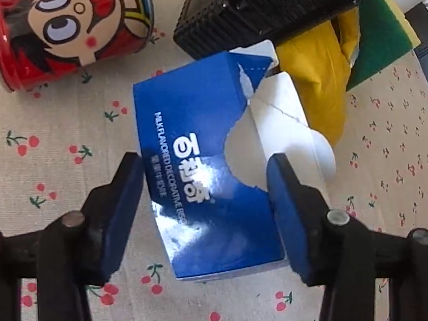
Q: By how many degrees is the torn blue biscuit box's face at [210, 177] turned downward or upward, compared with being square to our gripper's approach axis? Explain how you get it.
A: Normal (right, down, forward): x=-0.29, y=-0.05, z=-0.96
Fingers: x=-0.04, y=-0.49, z=0.87
Result: 32° up
